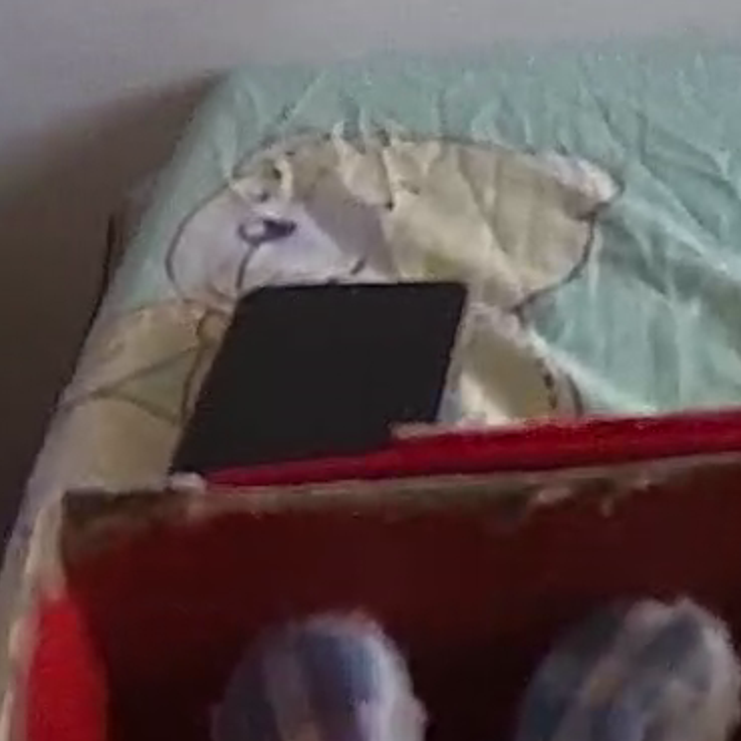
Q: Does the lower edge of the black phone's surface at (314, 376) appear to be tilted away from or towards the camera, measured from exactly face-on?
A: Towards the camera
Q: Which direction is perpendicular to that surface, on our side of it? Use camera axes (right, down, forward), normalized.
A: x=-0.06, y=-0.83, z=-0.56
